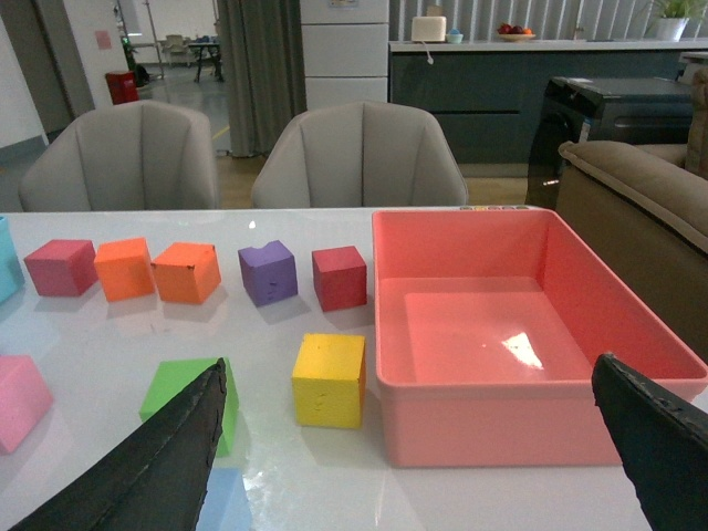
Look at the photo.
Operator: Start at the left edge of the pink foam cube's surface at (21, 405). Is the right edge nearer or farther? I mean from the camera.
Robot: farther
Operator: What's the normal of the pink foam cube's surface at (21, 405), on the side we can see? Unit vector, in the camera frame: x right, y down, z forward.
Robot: (1.00, 0.00, 0.01)
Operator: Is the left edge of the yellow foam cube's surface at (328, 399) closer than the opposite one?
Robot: no
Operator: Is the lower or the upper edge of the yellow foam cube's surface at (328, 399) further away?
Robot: lower
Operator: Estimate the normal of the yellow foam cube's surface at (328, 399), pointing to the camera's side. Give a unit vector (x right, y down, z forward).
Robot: (-0.14, 0.48, -0.86)
